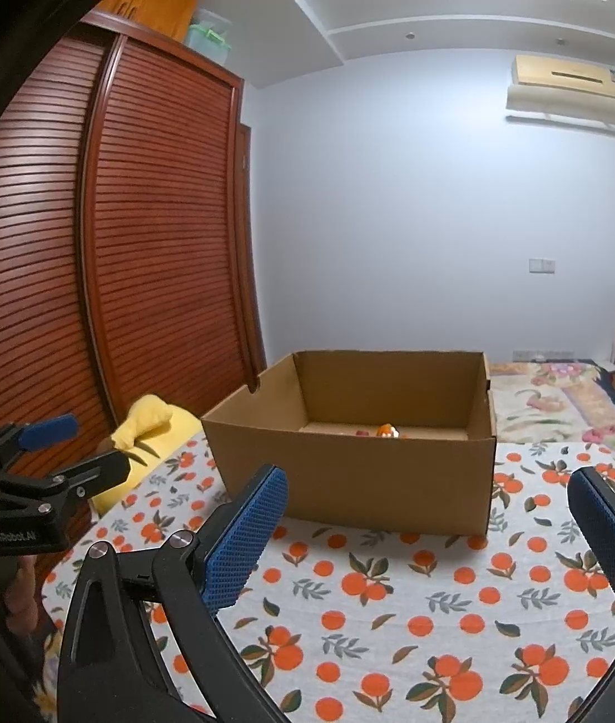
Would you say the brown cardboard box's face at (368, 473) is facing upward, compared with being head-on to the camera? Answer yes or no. No
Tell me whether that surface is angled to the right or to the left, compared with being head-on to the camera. Left
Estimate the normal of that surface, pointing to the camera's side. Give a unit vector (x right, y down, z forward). x=-0.41, y=0.37, z=-0.83
